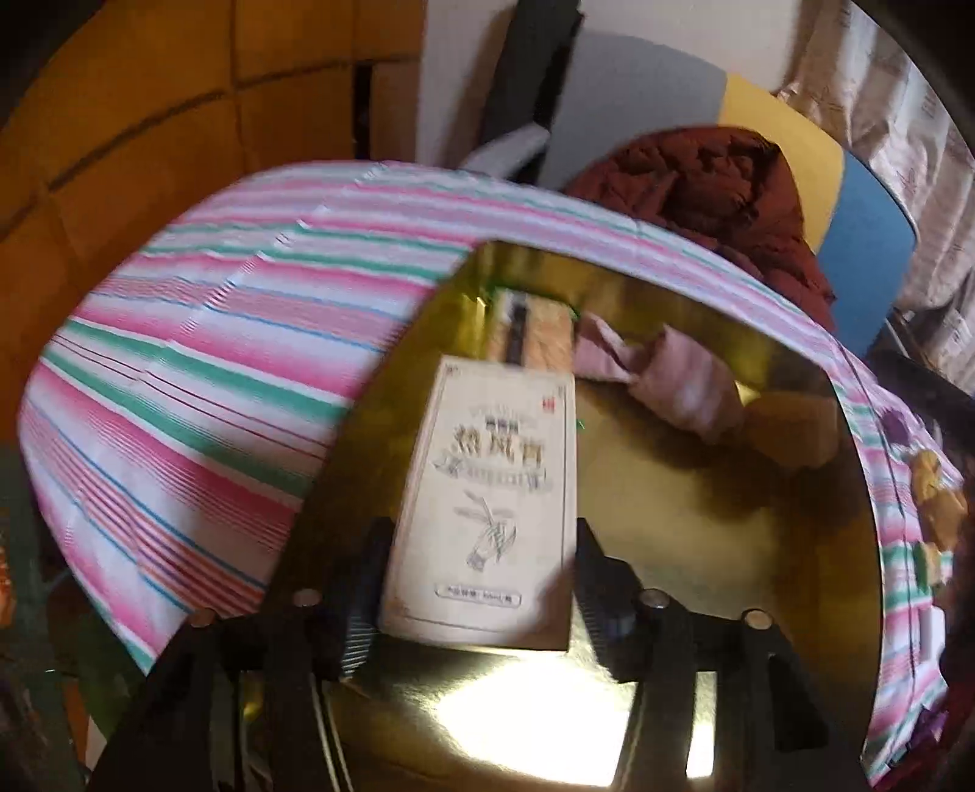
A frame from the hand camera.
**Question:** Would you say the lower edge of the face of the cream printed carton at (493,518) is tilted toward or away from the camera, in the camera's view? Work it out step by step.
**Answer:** Normal (right, down, forward): [0.10, -0.62, -0.78]
Result: toward the camera

